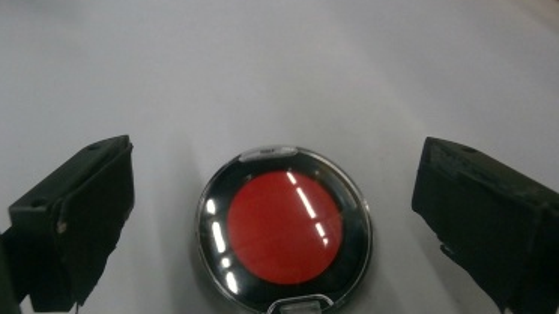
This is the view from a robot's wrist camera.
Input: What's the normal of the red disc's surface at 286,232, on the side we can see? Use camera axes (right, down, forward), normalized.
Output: x=0.03, y=-0.49, z=-0.87
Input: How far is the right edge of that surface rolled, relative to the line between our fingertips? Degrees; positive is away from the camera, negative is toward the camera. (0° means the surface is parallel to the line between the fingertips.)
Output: -5
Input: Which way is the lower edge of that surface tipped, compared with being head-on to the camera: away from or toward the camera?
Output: Toward the camera
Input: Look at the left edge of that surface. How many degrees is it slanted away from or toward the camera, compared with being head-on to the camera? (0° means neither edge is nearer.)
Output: 3 deg toward the camera
